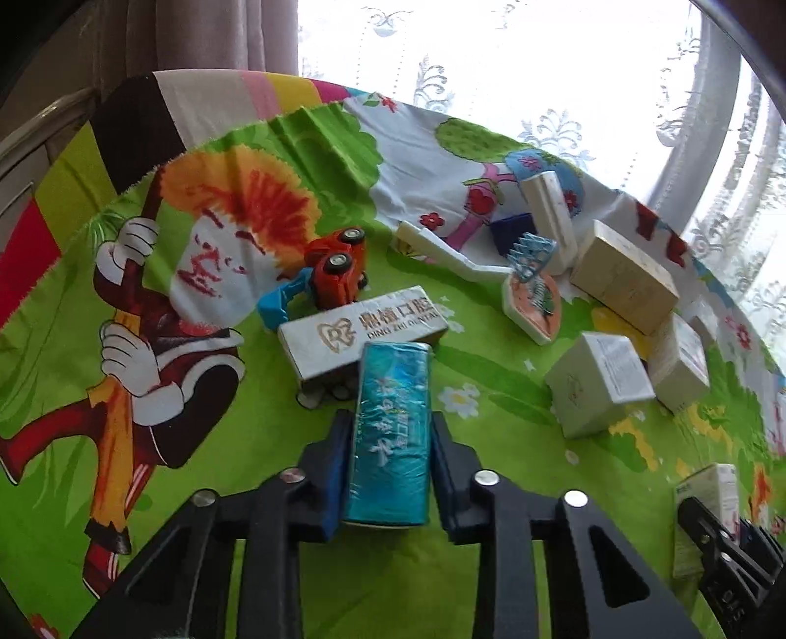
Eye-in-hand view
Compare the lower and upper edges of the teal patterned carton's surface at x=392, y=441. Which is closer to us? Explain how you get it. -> Normal (right, down, forward): (0.05, -0.61, -0.79)
Result: lower
